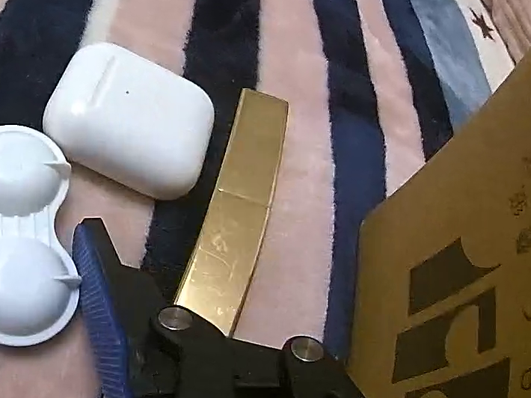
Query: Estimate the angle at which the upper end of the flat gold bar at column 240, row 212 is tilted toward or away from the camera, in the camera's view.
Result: 31 degrees away
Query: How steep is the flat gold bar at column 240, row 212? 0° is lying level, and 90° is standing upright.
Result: 3 degrees
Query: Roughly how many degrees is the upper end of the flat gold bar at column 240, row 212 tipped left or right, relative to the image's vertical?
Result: 14 degrees right
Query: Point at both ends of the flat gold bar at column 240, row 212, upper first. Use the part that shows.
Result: column 265, row 92 and column 204, row 328
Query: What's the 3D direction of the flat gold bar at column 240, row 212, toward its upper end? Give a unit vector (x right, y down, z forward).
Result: [0.17, -0.84, 0.51]
